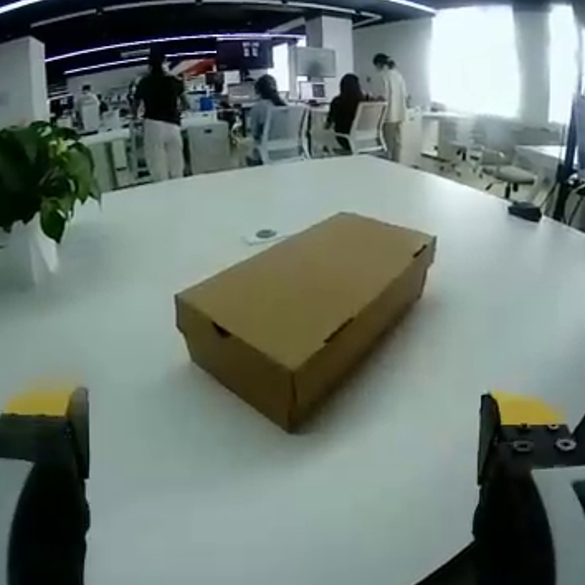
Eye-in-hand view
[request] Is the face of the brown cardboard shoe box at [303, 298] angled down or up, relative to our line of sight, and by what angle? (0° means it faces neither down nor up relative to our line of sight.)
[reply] 55° up
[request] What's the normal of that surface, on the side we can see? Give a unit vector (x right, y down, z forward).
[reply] [-0.02, -0.83, -0.56]
